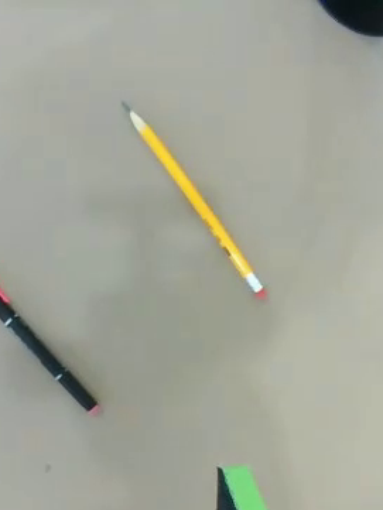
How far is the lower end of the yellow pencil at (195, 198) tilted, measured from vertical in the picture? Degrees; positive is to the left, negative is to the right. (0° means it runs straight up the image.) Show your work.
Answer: Ends: lower (262, 297); upper (123, 102)
Result: -36
